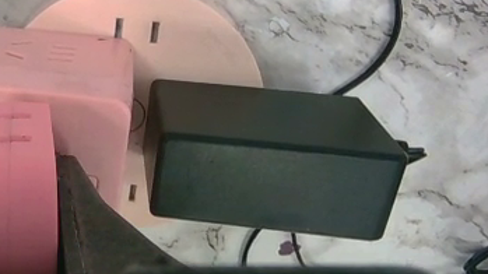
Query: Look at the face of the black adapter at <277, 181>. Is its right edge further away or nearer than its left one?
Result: further away
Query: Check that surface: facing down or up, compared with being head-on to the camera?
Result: down
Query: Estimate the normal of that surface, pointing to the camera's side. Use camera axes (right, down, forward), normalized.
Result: [0.17, 0.47, -0.87]
